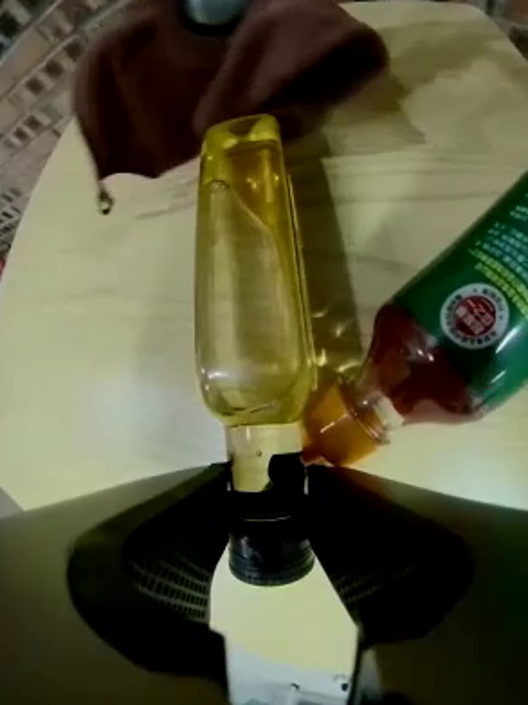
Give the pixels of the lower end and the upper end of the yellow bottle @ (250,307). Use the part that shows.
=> (260,490) and (242,116)
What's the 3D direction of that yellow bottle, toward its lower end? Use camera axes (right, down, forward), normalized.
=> [0.06, 1.00, -0.08]
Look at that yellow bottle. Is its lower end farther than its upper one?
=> no
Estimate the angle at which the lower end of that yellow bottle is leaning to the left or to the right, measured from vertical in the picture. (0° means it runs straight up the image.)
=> 3° to the right
